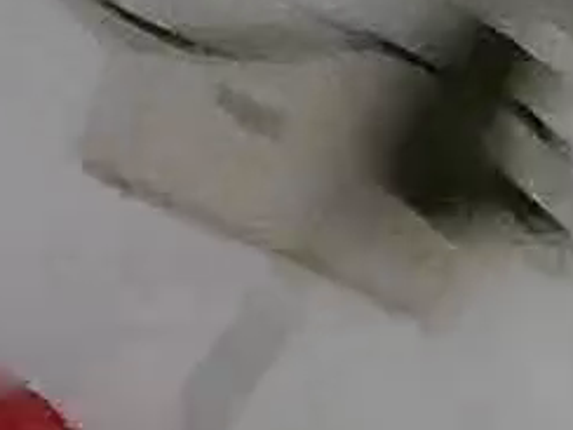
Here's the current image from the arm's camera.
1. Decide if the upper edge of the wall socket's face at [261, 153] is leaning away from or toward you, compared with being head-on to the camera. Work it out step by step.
Normal (right, down, forward): x=0.32, y=0.40, z=-0.86
Result: Toward me.
